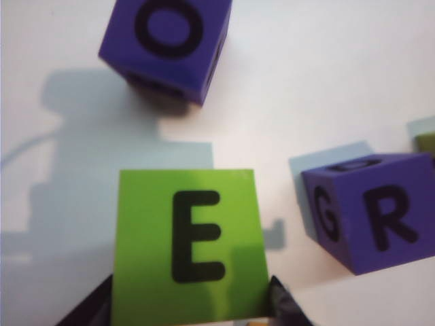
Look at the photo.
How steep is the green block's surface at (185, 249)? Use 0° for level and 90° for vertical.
26°
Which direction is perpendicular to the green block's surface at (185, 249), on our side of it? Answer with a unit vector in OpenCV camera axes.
[0.20, -0.38, -0.90]
